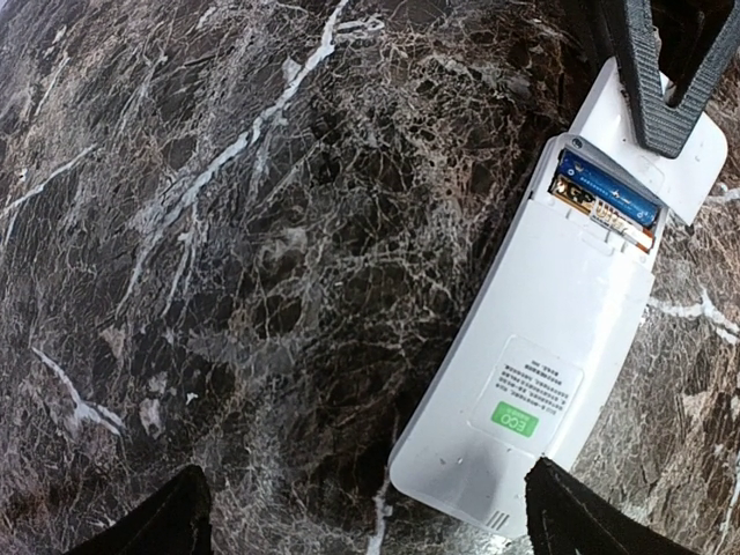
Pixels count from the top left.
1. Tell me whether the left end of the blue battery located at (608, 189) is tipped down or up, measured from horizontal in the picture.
up
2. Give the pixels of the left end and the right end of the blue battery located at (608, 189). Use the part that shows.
(559, 160) and (655, 219)
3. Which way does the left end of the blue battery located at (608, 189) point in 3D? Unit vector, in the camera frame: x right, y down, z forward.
(-0.89, -0.45, 0.12)
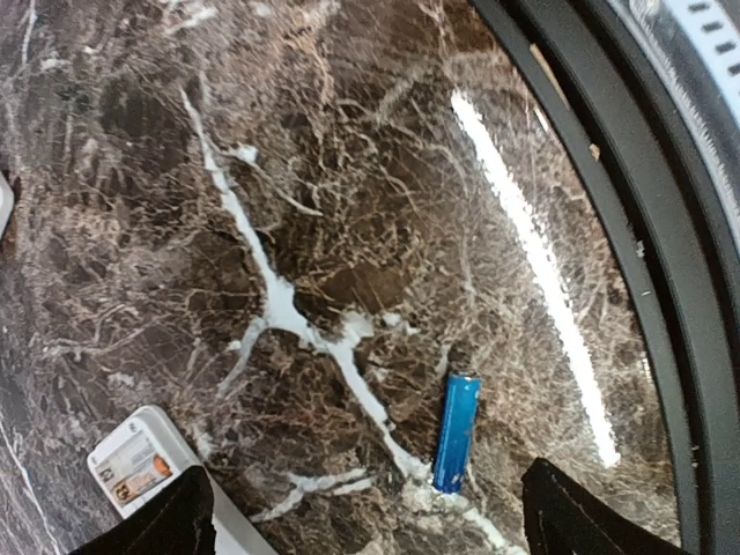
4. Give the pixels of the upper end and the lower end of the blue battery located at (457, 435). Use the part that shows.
(467, 376) and (444, 493)
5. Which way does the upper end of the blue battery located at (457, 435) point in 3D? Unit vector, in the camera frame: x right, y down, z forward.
(0.13, -0.99, 0.04)
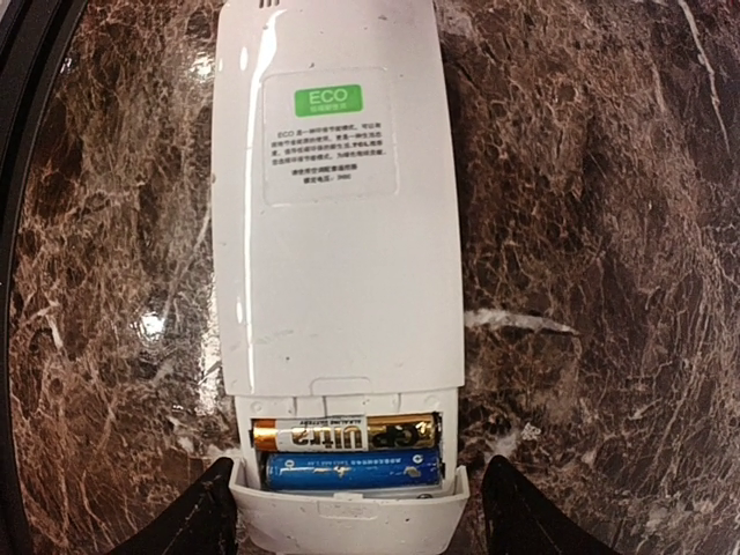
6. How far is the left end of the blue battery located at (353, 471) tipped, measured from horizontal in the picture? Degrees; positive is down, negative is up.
2
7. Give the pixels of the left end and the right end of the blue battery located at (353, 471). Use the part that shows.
(265, 472) and (440, 465)
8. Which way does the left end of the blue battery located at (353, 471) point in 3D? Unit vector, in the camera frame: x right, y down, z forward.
(-1.00, 0.06, -0.01)
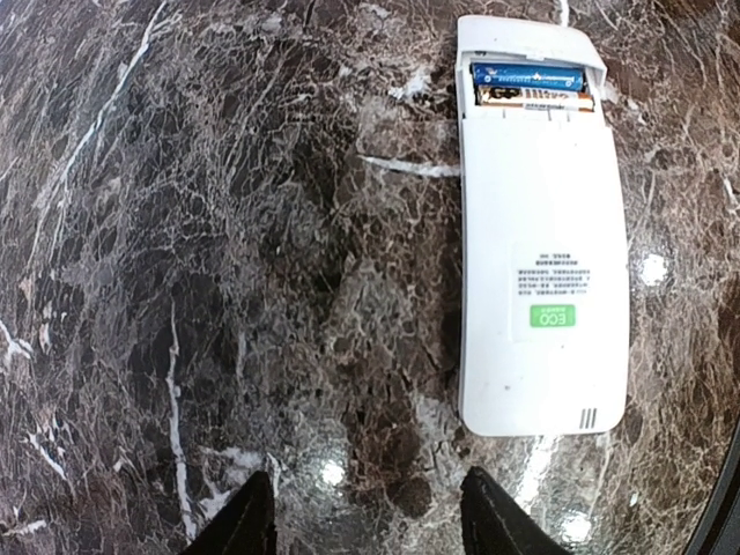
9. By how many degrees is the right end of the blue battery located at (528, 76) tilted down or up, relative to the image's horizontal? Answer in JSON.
{"direction": "down", "degrees": 4}
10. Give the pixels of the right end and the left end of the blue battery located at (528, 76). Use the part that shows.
(583, 81) and (472, 74)
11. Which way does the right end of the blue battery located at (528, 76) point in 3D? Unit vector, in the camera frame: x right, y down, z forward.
(0.98, 0.02, -0.18)
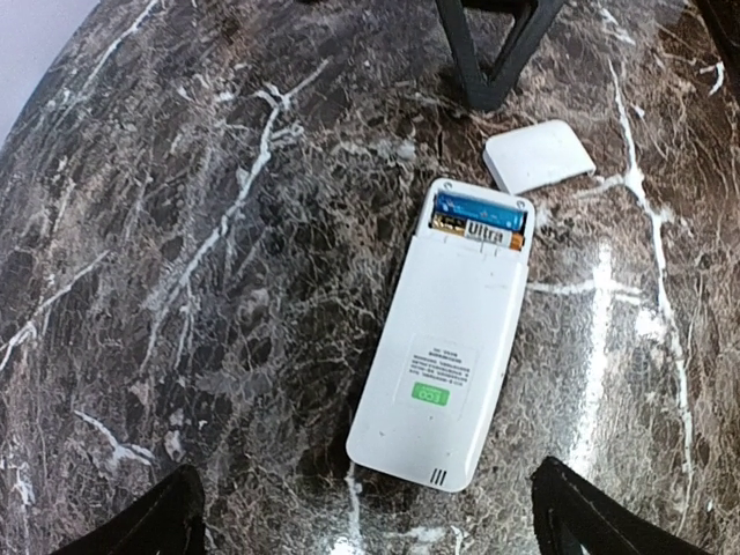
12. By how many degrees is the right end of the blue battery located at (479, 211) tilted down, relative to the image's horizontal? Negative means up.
13
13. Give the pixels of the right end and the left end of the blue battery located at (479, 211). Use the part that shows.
(524, 222) and (434, 201)
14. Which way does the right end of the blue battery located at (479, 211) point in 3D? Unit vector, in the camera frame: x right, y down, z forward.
(0.95, 0.24, -0.20)
